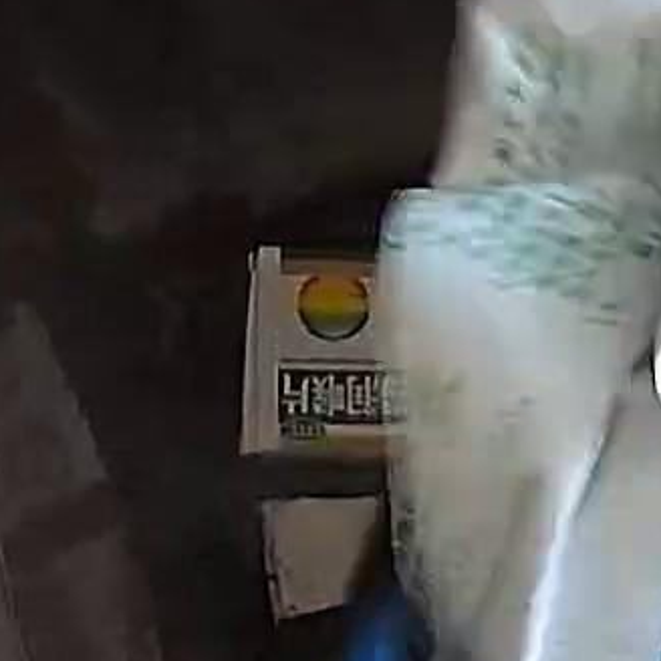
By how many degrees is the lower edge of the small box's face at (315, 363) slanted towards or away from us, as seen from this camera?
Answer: 5 degrees towards
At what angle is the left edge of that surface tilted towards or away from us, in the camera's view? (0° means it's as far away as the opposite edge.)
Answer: 3 degrees towards
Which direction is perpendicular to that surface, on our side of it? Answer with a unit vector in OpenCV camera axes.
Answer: [0.06, -0.11, -0.99]
